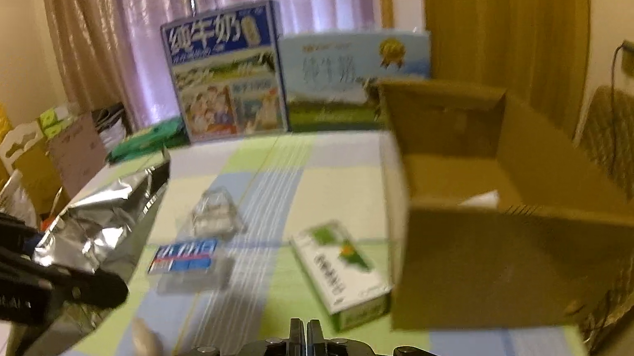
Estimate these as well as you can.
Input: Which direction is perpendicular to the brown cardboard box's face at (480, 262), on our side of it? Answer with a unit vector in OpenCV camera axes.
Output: (-0.14, 0.50, -0.86)
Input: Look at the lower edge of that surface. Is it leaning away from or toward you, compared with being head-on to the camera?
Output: Away from me.
